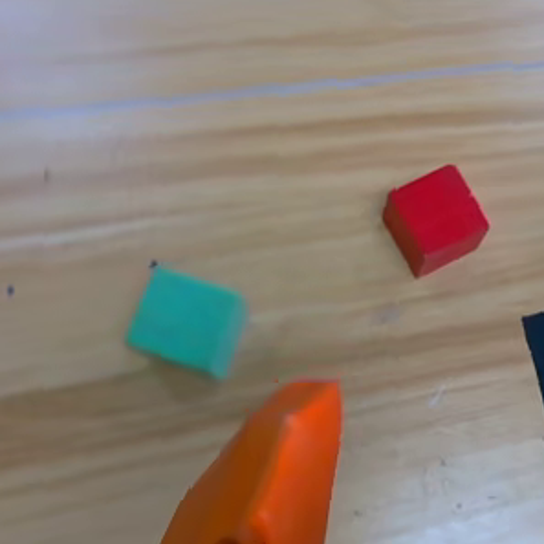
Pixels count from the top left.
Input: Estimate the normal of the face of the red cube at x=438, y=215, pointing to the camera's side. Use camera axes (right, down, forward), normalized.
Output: [-0.07, -0.29, -0.96]
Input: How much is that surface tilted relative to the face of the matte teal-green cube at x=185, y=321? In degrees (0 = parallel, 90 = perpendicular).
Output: 1 deg
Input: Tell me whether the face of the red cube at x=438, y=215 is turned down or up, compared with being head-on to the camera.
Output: up
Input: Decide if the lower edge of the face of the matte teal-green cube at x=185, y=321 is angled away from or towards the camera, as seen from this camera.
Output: towards
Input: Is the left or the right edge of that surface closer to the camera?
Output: right
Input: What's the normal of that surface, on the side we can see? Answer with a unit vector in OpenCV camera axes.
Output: [-0.08, -0.27, -0.96]
